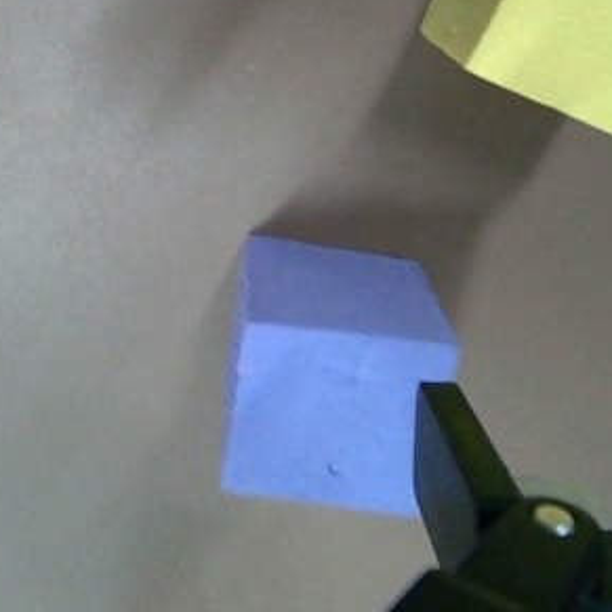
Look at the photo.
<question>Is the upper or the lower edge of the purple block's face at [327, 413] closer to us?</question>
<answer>Upper</answer>
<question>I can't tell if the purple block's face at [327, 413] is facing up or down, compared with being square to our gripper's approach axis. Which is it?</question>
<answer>Down</answer>
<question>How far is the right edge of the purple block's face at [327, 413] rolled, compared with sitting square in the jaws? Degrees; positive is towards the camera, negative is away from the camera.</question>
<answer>0</answer>
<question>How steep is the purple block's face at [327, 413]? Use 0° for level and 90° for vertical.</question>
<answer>2°</answer>
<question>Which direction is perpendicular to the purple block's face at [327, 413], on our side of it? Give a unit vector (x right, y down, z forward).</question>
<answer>[0.09, 0.47, -0.88]</answer>
